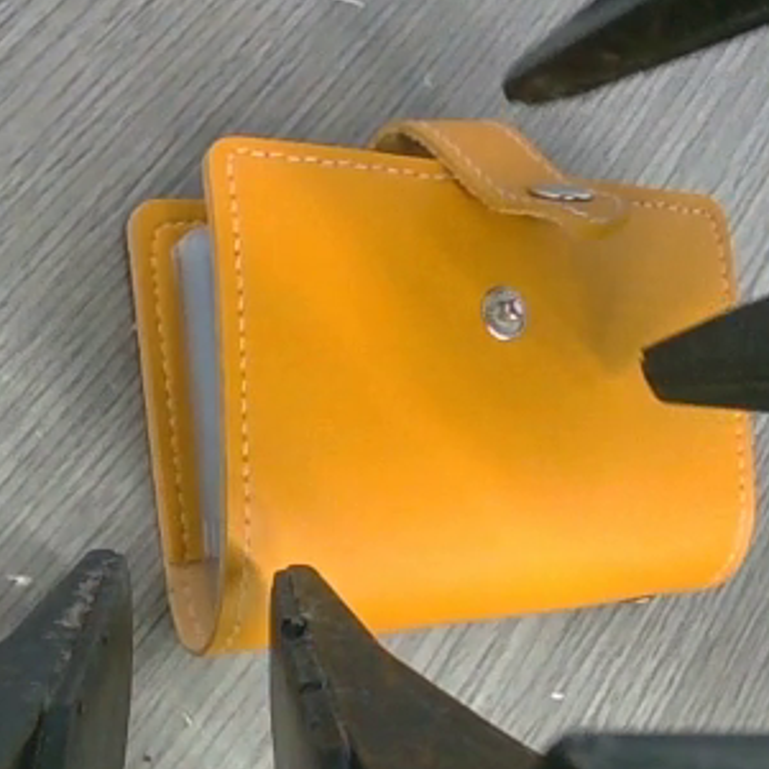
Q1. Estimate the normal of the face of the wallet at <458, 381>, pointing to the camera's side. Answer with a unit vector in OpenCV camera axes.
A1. [0.54, -0.15, -0.83]

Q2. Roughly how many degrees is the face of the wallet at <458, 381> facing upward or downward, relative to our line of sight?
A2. 10° up.

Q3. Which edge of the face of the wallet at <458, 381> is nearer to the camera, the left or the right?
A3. Left.

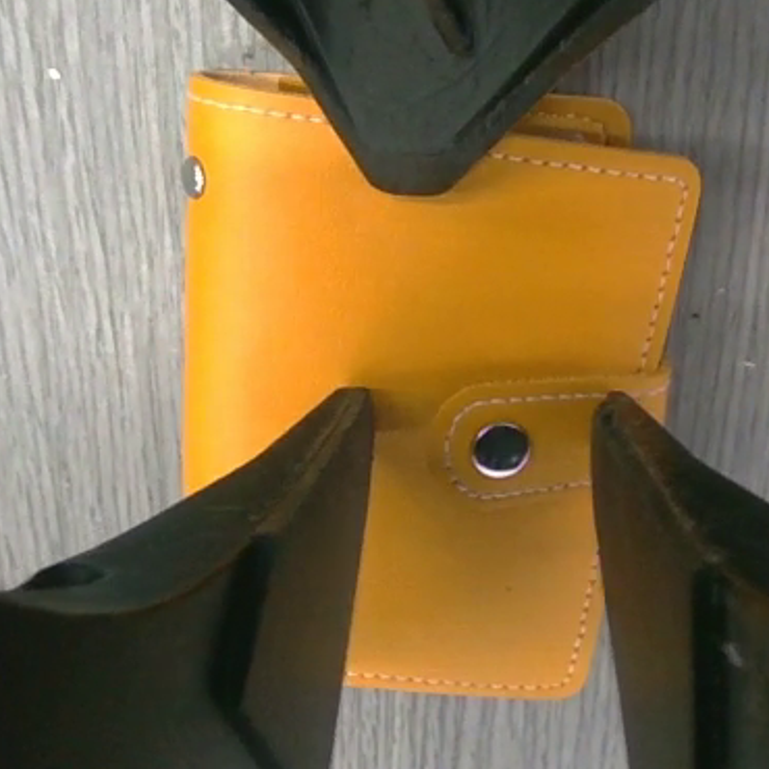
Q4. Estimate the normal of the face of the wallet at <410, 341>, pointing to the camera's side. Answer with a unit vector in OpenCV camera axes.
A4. [-0.08, 0.38, -0.92]

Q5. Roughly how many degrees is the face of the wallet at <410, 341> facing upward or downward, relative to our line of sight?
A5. 19° down.

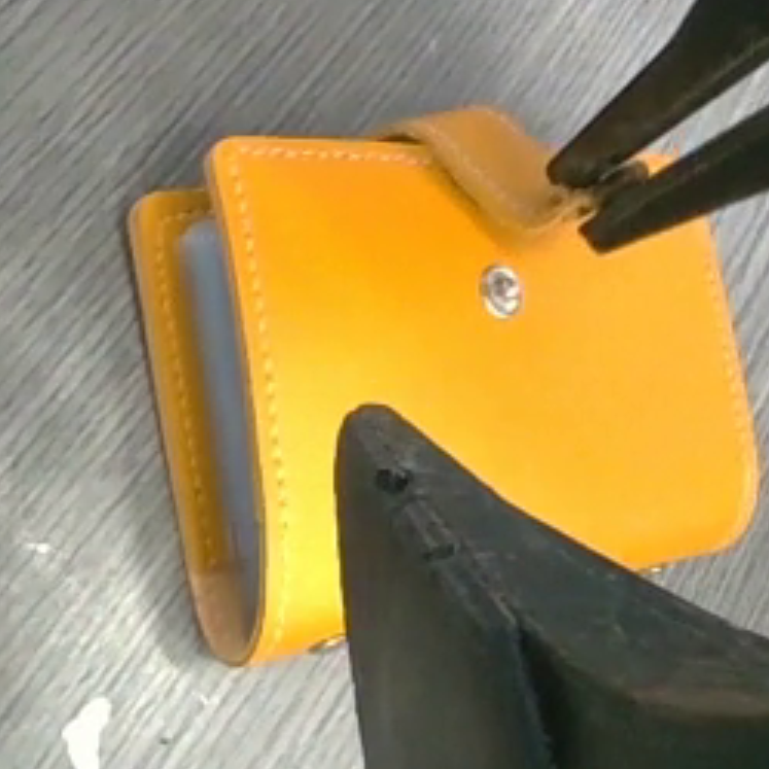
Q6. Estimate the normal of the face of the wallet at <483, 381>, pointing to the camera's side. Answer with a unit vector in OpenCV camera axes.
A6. [0.63, -0.13, -0.76]

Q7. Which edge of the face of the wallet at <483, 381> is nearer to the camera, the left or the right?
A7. Left.

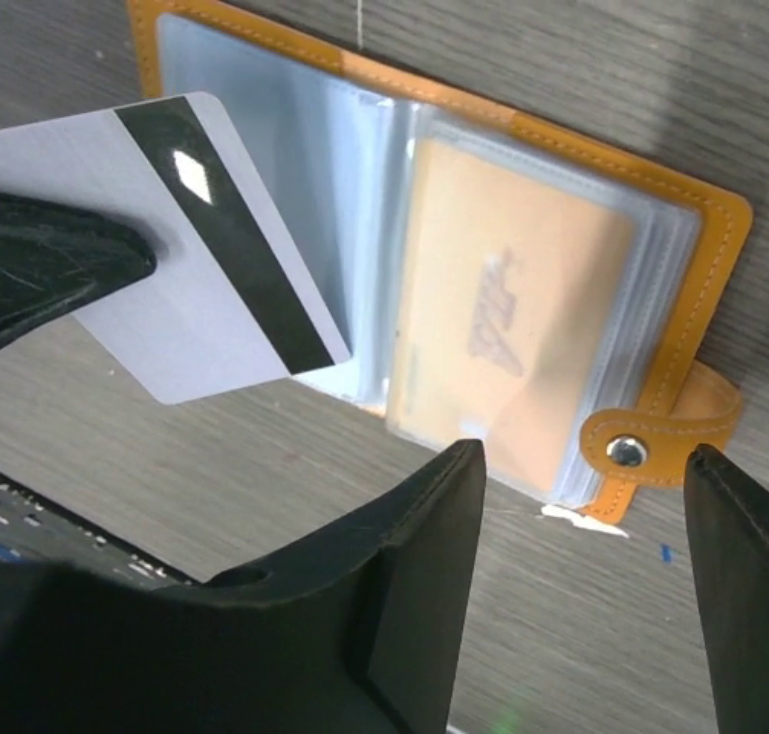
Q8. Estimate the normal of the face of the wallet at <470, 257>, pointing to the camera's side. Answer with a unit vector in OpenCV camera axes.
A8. [-0.57, 0.44, -0.69]

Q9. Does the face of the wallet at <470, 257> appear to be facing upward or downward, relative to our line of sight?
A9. Down.

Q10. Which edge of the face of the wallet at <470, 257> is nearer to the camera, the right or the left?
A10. Right.

